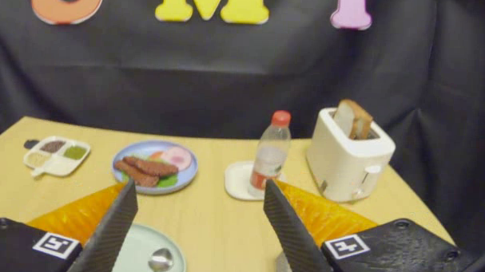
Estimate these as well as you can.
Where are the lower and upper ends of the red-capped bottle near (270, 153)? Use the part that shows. (254, 195) and (284, 110)
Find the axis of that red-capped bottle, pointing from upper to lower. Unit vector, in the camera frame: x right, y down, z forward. x=-0.19, y=0.86, z=0.47
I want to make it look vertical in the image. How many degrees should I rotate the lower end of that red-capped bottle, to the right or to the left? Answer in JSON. {"turn": "right", "degrees": 20}
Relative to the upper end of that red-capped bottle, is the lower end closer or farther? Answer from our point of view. farther
